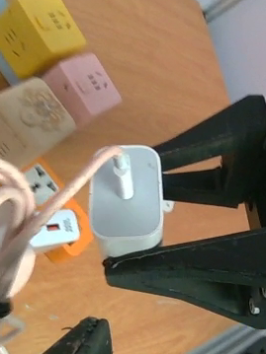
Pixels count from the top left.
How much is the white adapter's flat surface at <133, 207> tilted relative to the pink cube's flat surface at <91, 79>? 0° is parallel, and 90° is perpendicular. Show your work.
Normal (right, down, forward): [-0.04, -0.48, -0.88]
Other normal: [0.68, -0.34, -0.65]
Result: 46°
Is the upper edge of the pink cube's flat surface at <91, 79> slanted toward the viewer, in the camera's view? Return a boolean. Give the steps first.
Normal (right, down, forward): [0.68, -0.34, -0.65]
Result: false
